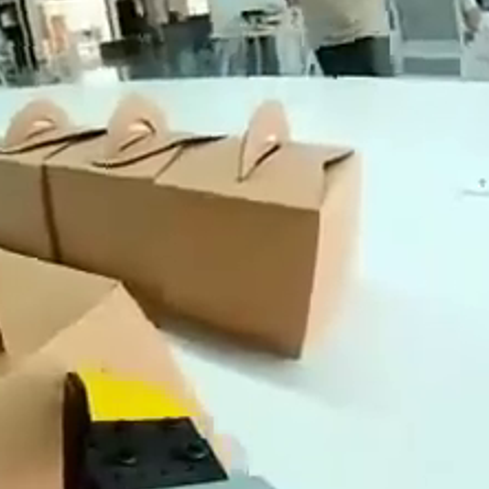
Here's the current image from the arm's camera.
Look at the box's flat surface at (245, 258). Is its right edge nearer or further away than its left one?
Nearer
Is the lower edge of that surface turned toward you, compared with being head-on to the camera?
No
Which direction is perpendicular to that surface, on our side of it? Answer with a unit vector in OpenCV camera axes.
x=-0.45, y=0.40, z=-0.79
